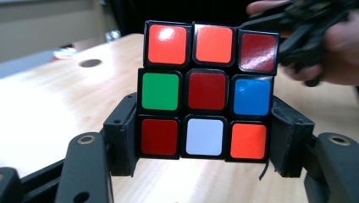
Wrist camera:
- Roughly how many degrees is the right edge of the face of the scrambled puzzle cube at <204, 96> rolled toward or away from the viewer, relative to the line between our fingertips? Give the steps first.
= Normal (right, down, forward): (-0.01, 0.04, -1.00)
Line between the fingertips: (1.00, 0.01, 0.00)
Result: 0°.
